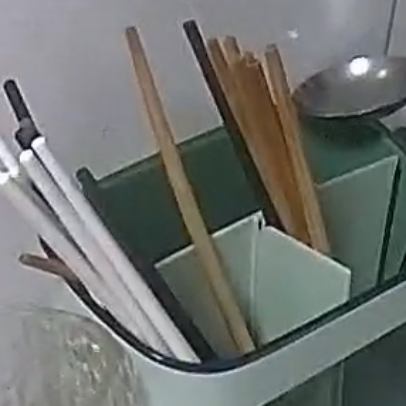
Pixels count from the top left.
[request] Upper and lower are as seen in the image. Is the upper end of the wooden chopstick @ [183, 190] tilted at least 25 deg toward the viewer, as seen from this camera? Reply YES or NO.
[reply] NO
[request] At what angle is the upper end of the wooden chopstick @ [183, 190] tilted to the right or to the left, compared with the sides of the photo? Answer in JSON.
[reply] {"direction": "left", "degrees": 20}
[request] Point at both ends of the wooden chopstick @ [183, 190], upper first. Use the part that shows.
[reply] [125, 28] and [245, 354]
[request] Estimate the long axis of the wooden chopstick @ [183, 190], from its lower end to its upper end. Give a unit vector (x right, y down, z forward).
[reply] [-0.35, -0.90, -0.26]
